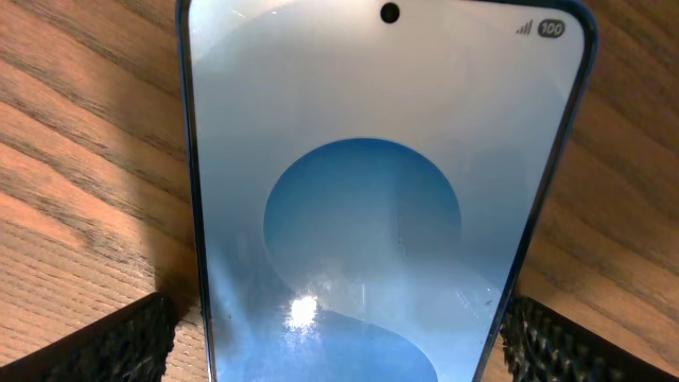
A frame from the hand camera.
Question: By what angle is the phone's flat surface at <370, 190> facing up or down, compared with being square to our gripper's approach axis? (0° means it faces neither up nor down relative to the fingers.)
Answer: Up by 3 degrees

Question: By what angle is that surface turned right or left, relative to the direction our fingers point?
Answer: Left by 1 degree

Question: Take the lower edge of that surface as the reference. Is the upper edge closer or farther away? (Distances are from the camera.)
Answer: Closer

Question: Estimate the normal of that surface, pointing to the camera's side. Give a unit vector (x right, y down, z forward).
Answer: x=-0.03, y=0.39, z=-0.92

